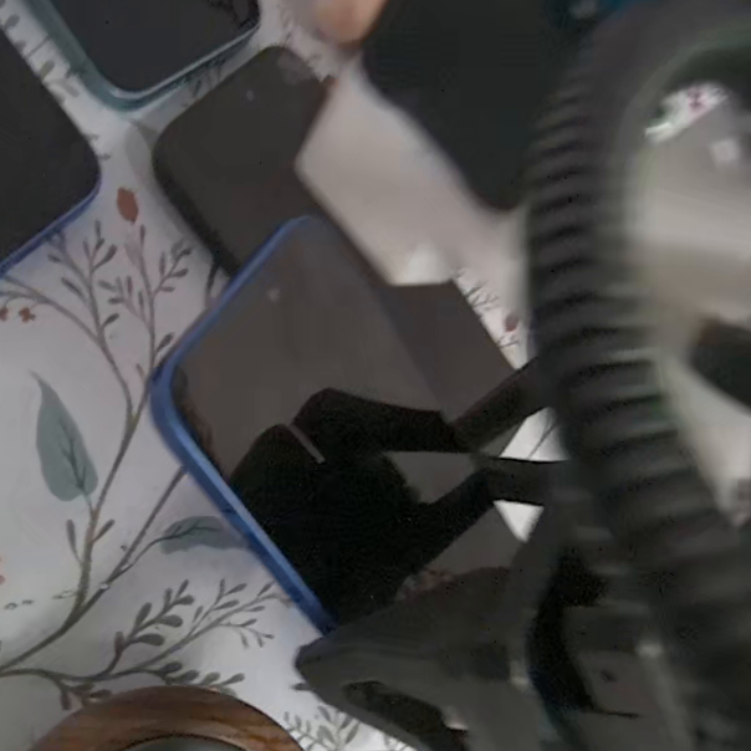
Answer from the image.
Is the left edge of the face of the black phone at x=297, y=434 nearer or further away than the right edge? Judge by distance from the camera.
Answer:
nearer
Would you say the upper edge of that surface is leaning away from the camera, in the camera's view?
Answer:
yes
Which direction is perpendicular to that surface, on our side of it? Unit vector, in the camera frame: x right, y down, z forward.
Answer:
(0.61, -0.34, -0.71)
